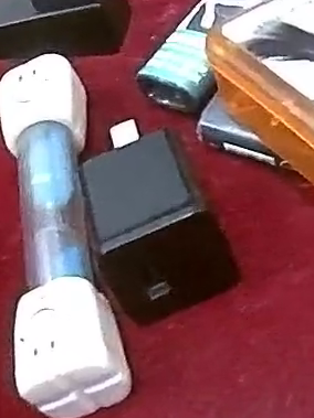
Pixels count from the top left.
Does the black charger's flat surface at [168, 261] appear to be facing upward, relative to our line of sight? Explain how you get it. Normal (right, down, forward): x=0.18, y=0.64, z=-0.75
Result: No.
